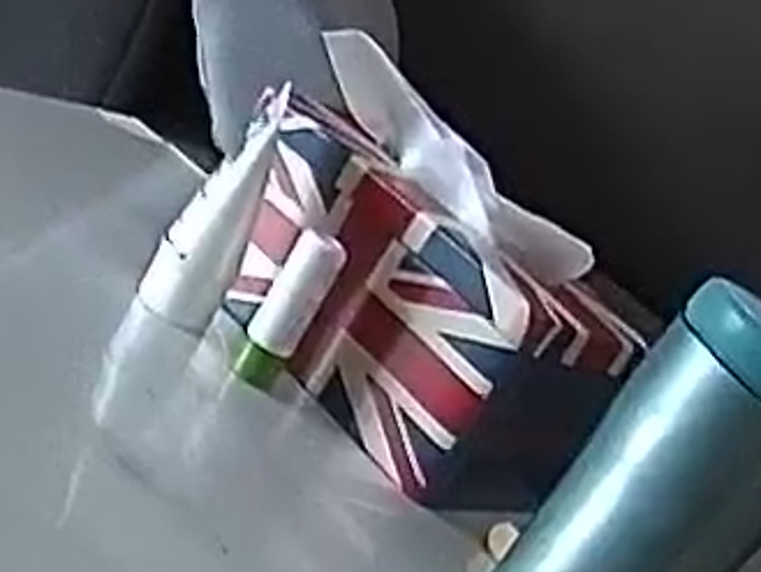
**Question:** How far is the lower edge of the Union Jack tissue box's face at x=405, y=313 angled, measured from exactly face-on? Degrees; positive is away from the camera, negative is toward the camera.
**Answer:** -4

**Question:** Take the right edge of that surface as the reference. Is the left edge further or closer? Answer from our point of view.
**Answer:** Further

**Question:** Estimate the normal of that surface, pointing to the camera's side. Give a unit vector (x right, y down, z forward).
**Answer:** x=-0.55, y=-0.08, z=-0.83

